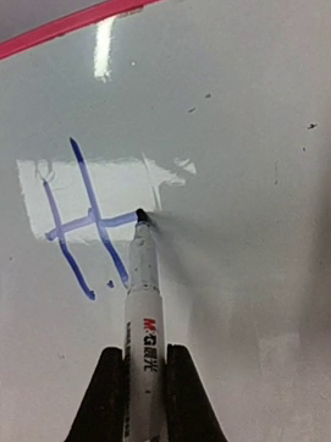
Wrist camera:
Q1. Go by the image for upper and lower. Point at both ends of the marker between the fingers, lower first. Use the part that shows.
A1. <145, 441> and <142, 209>

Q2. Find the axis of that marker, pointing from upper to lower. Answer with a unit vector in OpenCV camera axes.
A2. [0.05, 0.50, -0.86]

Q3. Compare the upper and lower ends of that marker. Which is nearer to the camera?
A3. lower

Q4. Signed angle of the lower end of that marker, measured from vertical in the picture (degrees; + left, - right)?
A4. -1

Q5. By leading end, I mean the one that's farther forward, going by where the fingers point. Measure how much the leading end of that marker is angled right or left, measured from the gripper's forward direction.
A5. left by 1°

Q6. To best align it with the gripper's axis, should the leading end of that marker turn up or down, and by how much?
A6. turn it up by 6°

